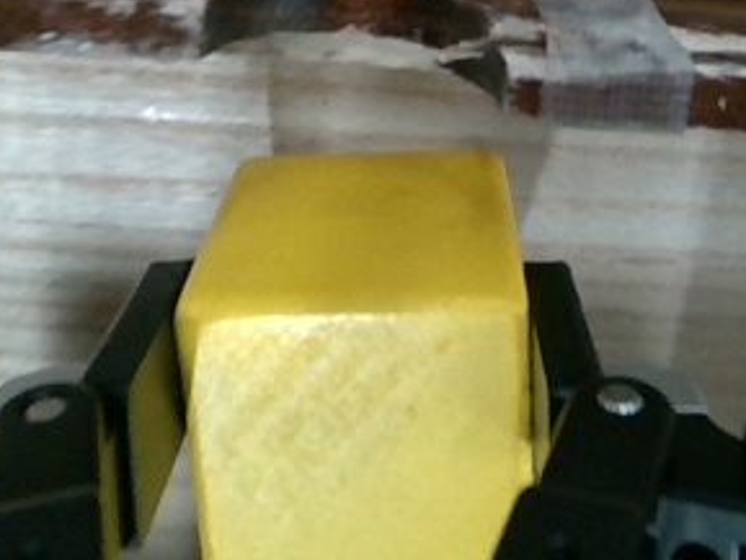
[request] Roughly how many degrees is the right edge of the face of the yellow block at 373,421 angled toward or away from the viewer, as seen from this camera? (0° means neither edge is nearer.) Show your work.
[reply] Normal (right, down, forward): [-0.04, 0.46, -0.89]
Result: 2 degrees toward the viewer
